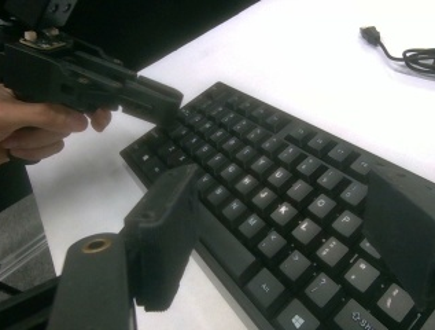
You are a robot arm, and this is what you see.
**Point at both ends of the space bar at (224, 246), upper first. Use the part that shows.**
(198, 217) and (251, 276)

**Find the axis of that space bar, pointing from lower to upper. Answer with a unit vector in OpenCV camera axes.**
x=-0.52, y=-0.43, z=0.74

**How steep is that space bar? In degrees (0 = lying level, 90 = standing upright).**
2 deg.

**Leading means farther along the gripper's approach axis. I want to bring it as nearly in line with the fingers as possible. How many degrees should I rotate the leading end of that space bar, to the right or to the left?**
Turn it right by 38 deg.

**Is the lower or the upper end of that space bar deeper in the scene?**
Upper.

